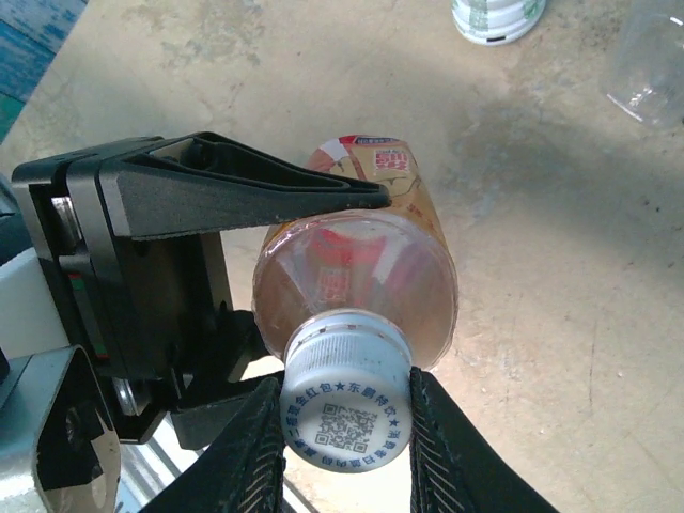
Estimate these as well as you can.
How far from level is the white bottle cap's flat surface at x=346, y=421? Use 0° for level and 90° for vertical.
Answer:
34 degrees
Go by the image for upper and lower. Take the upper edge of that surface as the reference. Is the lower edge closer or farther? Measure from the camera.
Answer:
farther
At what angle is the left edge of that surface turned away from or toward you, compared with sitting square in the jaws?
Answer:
4 degrees away from me
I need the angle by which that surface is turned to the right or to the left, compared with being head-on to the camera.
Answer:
6 degrees to the left
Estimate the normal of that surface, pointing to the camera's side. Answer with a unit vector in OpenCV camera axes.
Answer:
x=-0.09, y=0.37, z=-0.93
